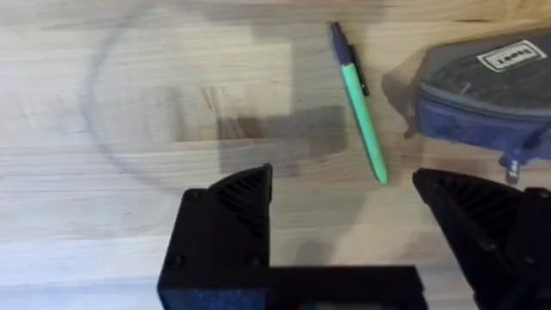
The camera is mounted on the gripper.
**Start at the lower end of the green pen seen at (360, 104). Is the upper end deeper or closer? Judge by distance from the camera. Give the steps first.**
Ends: upper (336, 21); lower (383, 184)
Axis, lower to upper (right, down, forward): (-0.34, -0.90, -0.27)
Result: closer

